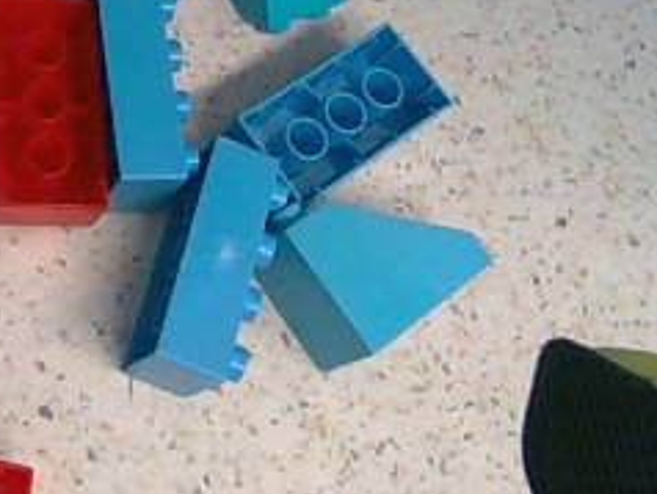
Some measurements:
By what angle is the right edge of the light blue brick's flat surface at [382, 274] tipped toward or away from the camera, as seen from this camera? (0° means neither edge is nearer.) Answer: Away by 29°.
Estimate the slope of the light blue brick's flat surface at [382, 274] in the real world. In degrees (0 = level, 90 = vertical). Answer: 1°.
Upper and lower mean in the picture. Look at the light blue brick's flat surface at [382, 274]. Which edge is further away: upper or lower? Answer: Upper.
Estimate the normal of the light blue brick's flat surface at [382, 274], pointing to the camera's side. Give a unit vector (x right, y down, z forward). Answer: (0.44, -0.24, -0.87)
